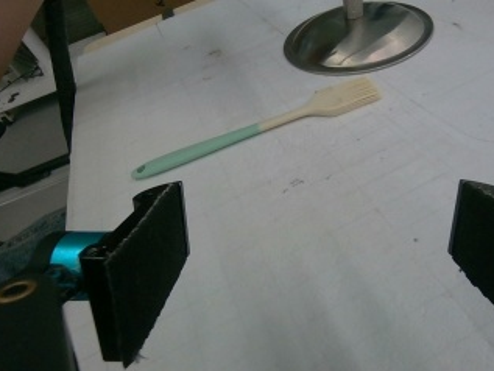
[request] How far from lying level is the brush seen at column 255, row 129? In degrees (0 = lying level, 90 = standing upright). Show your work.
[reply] Ends: right column 376, row 84; left column 132, row 175
Axis, left to right (right, down, forward): x=0.93, y=-0.36, z=-0.07
Up: x=-0.29, y=-0.65, z=-0.70
Result: 0 degrees.
